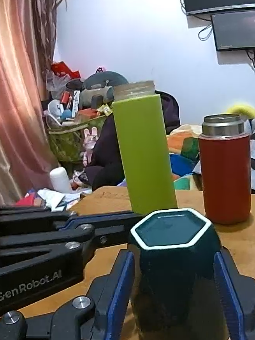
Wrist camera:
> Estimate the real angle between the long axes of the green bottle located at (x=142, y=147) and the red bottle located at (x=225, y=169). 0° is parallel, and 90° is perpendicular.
2 deg
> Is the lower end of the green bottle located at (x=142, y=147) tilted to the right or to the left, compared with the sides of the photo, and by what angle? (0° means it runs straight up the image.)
Right by 9 deg
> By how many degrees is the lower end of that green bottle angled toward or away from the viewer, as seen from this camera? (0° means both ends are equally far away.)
Away by 13 deg
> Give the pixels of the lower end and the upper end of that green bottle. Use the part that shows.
(x=154, y=212) and (x=132, y=83)
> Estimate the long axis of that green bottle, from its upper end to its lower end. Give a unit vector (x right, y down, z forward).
(0.19, 0.94, 0.28)
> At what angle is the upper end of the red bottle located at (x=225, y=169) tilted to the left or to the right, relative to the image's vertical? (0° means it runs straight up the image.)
Left by 3 deg
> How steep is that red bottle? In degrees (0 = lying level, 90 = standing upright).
89 deg
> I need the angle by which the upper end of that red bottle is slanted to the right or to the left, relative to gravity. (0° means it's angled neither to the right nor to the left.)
0 deg
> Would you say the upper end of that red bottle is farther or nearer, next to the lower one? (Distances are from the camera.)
Nearer
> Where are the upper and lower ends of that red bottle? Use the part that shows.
(x=221, y=114) and (x=227, y=224)
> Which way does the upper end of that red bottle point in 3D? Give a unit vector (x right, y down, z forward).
(-0.18, -0.95, -0.26)
